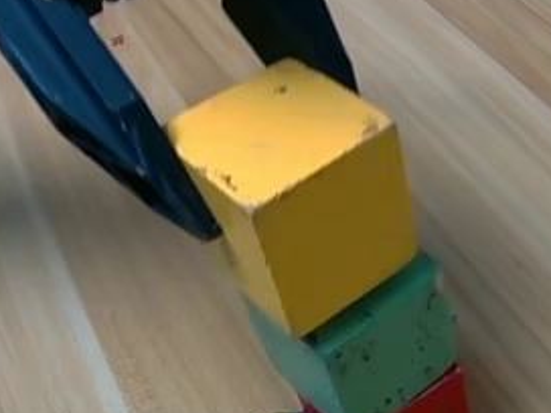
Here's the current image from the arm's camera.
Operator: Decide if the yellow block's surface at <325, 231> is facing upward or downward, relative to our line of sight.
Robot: down
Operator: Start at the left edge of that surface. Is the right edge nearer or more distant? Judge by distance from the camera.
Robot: more distant
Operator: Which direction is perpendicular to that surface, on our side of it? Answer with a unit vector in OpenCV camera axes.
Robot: [0.50, 0.37, -0.79]
